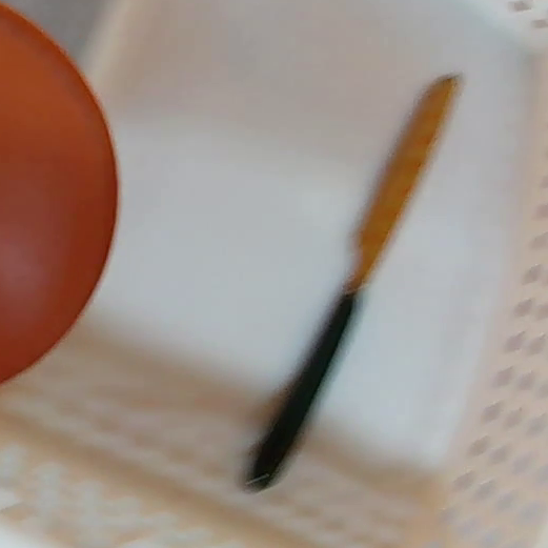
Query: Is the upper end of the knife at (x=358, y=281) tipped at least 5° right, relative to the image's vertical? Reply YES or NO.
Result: YES
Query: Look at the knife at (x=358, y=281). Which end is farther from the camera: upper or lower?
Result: The upper end
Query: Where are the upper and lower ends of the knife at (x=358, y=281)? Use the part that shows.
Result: (x=436, y=64) and (x=247, y=489)
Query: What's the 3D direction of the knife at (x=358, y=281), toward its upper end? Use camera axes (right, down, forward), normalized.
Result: [0.47, -0.85, 0.23]
